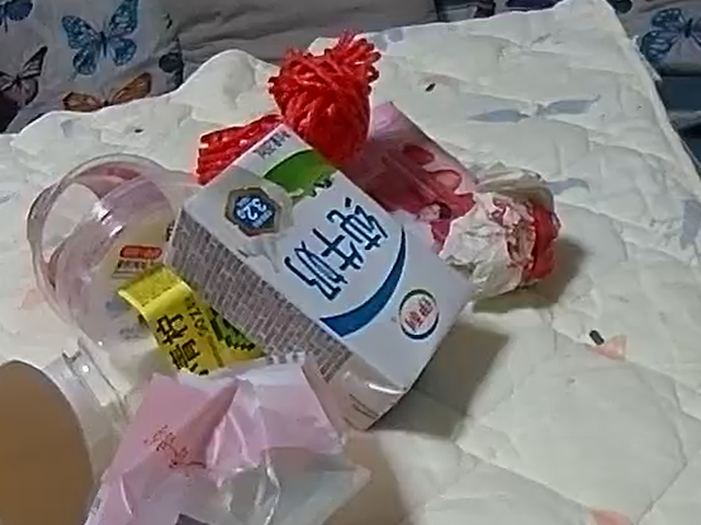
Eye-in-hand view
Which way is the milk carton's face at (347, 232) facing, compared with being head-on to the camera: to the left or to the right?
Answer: Right
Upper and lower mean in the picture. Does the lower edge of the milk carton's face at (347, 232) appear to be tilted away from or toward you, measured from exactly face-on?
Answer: Toward
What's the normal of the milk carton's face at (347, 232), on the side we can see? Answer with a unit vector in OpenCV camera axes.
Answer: x=0.37, y=-0.51, z=-0.78
